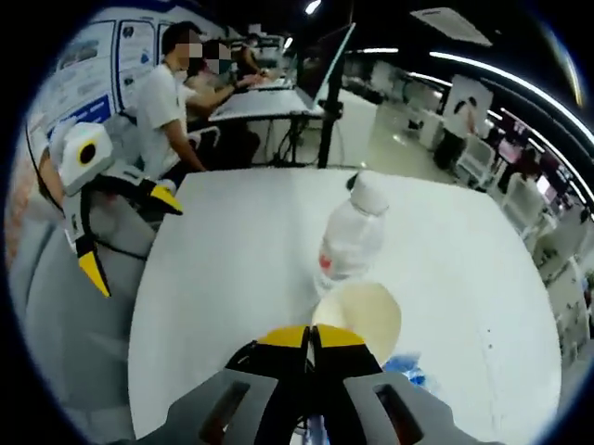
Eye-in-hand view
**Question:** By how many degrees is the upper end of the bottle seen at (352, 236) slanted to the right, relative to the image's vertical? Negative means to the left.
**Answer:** 23

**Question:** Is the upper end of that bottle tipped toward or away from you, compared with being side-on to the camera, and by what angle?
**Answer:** Toward by 39 degrees

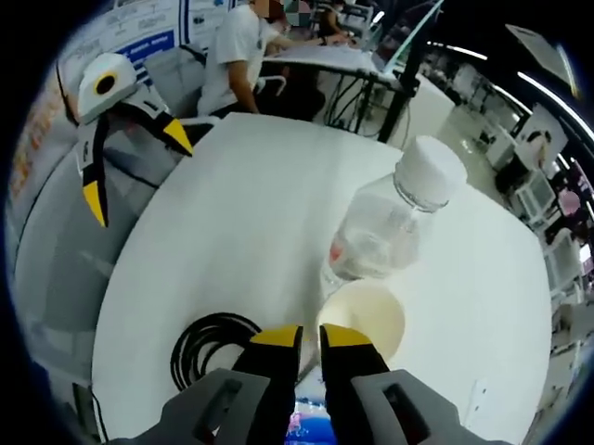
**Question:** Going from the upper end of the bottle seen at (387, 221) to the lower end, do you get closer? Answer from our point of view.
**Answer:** Nope

